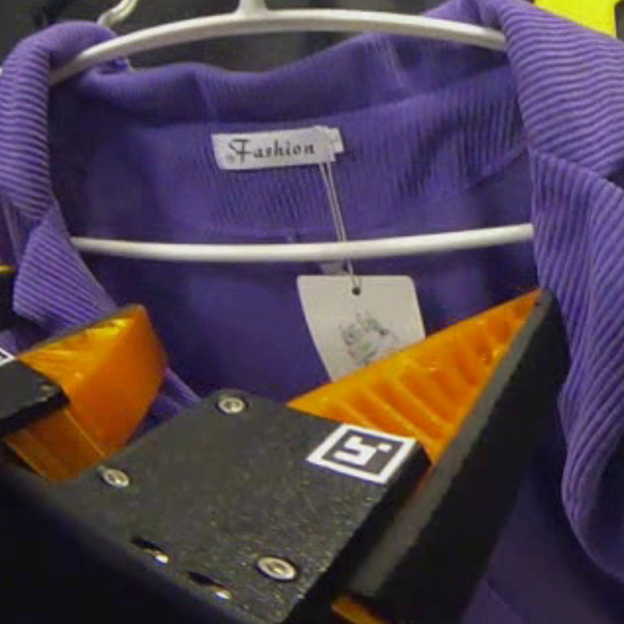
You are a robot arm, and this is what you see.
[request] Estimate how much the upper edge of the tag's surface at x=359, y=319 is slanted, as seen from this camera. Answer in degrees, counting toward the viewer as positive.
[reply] 20
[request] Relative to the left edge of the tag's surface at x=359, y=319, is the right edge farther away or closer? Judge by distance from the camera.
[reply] Closer
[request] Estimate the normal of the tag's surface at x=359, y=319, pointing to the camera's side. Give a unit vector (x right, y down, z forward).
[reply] (-0.32, 0.32, -0.89)
